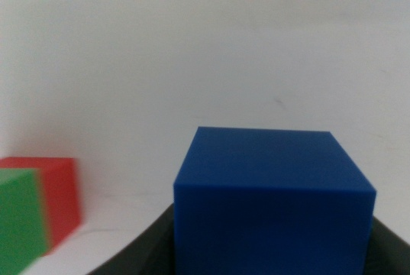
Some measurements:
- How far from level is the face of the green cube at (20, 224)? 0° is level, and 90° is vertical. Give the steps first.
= Normal (right, down, forward): (1.00, -0.09, -0.05)
Up: (-0.13, 0.17, -0.98)
Result: 84 degrees
